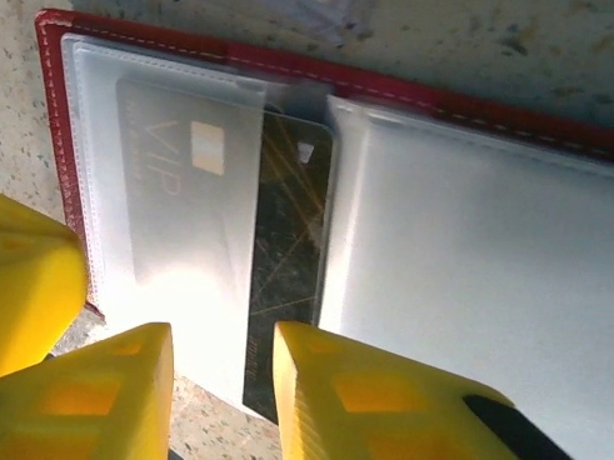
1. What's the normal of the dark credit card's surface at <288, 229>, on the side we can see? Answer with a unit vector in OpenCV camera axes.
x=-0.48, y=0.45, z=-0.75
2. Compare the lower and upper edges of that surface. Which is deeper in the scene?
Lower
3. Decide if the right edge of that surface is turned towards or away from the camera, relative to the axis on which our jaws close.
Towards
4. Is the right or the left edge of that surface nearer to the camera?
Right
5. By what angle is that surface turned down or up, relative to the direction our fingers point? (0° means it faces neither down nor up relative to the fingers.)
0 degrees
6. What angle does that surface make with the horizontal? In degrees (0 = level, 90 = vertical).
1 degree
